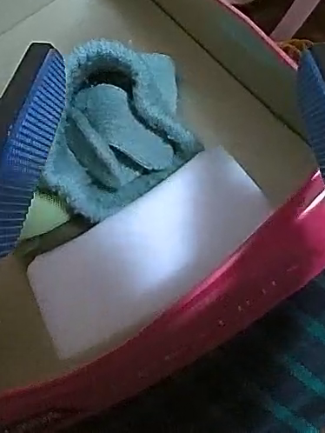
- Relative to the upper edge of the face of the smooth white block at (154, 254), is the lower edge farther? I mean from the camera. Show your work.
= Normal (right, down, forward): (-0.38, -0.44, -0.81)
Result: No.
